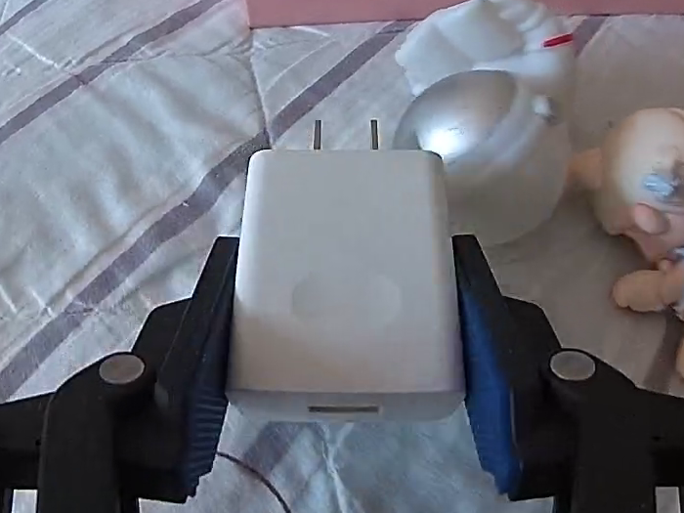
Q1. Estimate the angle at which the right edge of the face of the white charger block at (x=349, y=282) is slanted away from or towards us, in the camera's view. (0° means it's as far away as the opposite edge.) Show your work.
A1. Normal (right, down, forward): (-0.01, -0.46, -0.89)
Result: 0°

